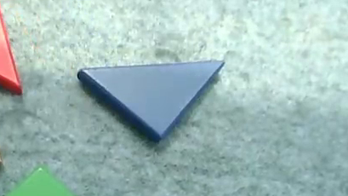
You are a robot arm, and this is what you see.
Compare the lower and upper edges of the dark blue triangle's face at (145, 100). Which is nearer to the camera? The lower edge.
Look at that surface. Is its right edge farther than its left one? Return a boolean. True
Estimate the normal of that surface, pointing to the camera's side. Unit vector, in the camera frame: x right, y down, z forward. x=0.31, y=-0.43, z=-0.85
